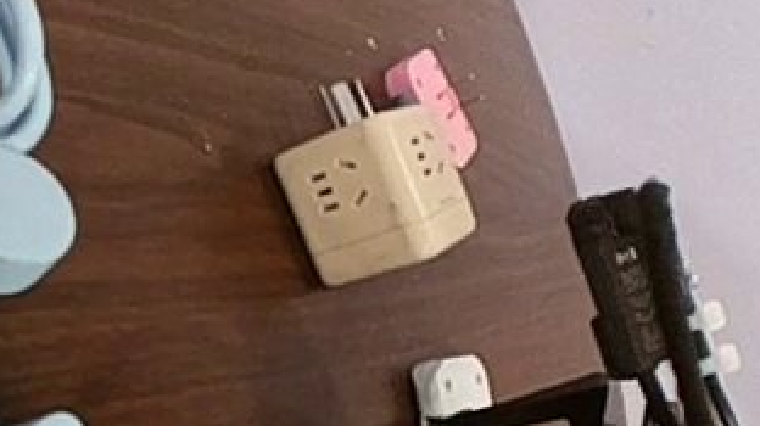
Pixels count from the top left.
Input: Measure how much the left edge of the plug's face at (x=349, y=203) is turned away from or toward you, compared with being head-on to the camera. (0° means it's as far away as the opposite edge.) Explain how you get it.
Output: Normal (right, down, forward): x=-0.42, y=0.20, z=-0.89
Result: 27 degrees away from me
